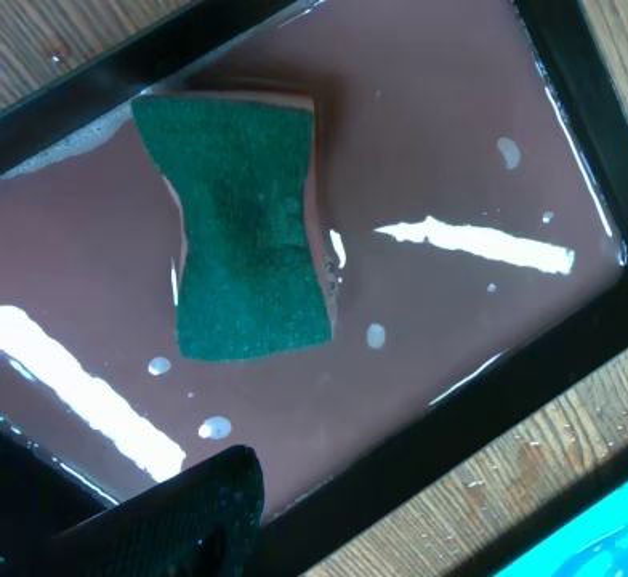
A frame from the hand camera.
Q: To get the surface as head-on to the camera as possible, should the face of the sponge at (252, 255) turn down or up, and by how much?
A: Turn it 13 degrees up
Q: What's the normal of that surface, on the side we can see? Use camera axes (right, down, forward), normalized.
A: (0.14, 0.28, -0.95)
